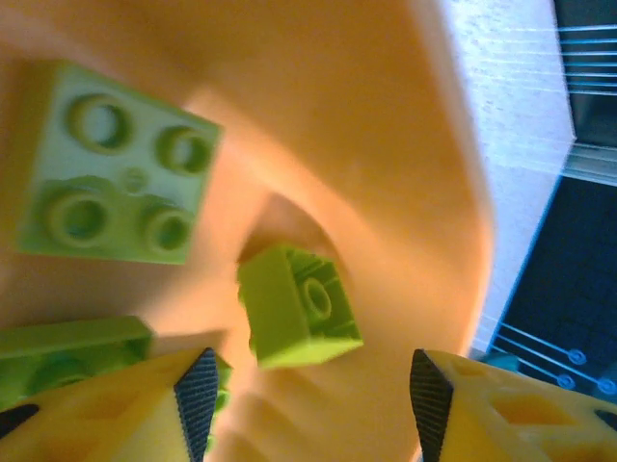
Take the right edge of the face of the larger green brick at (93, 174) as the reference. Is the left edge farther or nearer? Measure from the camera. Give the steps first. Normal (right, down, forward): [0.68, 0.30, -0.68]
Result: Nearer.
